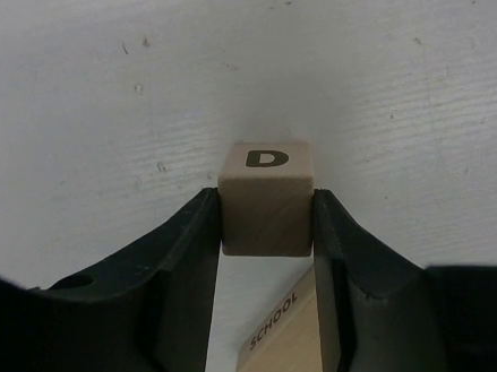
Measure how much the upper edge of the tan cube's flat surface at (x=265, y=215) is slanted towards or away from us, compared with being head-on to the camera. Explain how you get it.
Normal (right, down, forward): x=-0.09, y=0.42, z=-0.90
Result: 29 degrees towards
